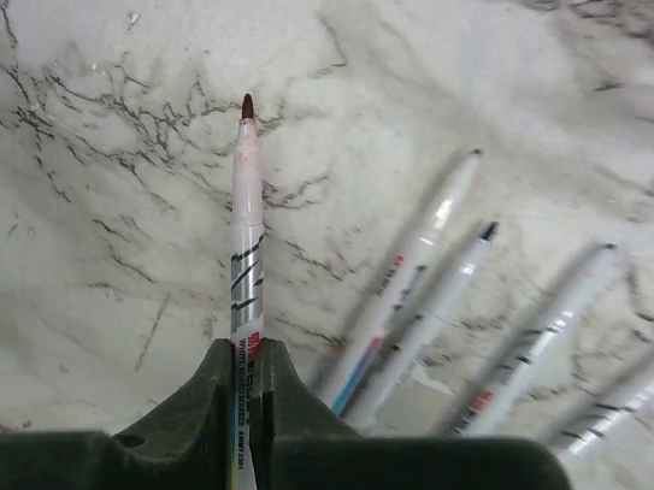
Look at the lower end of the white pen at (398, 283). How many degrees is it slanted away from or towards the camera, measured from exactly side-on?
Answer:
2° towards.
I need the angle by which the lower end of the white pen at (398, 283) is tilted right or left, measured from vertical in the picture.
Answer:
31° left.
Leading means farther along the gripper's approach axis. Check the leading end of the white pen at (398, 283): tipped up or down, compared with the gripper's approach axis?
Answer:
Up.
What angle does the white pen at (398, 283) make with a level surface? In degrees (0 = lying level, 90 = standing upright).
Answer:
5°.
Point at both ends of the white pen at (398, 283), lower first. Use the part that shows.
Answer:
(325, 406) and (477, 149)
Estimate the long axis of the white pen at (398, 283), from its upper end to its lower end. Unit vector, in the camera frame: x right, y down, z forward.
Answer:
x=-0.49, y=0.87, z=-0.03
